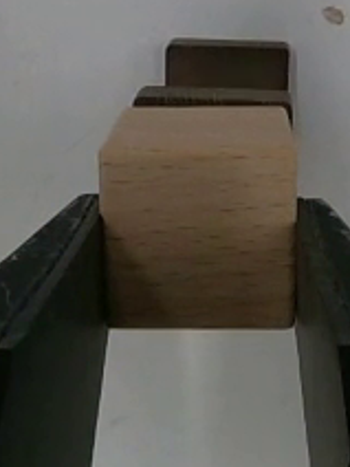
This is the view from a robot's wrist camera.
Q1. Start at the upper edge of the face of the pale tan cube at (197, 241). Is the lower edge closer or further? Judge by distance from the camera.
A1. Further.

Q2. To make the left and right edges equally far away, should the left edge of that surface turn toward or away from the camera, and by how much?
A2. Turn it toward the camera by 3 degrees.

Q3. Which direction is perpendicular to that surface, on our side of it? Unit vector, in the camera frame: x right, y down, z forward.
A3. x=-0.08, y=0.35, z=-0.93

